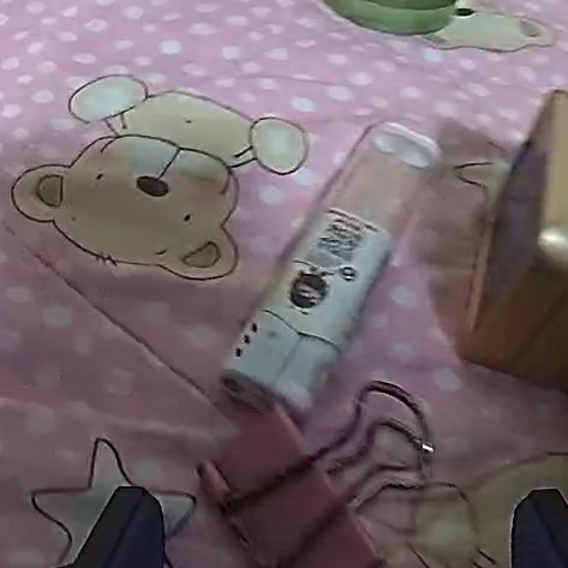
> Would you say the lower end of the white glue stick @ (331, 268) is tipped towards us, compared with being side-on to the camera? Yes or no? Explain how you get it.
Ends: lower (254, 408); upper (408, 127)
Axis, upper to lower (right, down, forward): x=-0.40, y=0.67, z=-0.62
Result: Yes.
